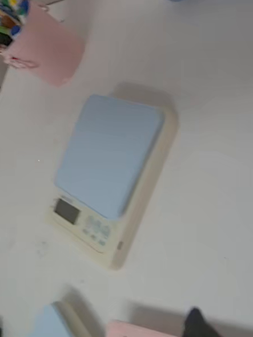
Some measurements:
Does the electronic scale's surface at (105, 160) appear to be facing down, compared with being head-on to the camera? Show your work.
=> Normal (right, down, forward): [-0.61, -0.29, -0.74]
Result: No
